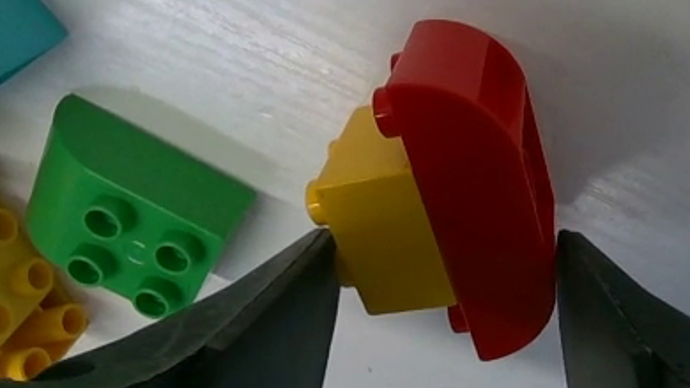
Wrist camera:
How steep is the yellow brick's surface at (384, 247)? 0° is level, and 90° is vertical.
2 degrees
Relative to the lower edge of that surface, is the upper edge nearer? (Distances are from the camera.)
yep
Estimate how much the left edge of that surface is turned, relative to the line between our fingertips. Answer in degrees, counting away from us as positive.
5
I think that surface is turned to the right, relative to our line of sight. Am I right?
nope
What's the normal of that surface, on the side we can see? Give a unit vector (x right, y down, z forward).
x=-0.24, y=0.58, z=-0.78
